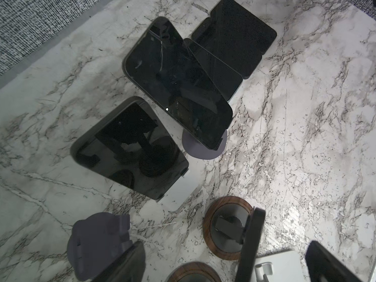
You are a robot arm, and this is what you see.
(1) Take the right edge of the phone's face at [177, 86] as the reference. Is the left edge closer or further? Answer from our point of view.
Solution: Closer
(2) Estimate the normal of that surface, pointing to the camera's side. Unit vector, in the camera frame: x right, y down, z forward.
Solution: [0.53, 0.17, -0.83]
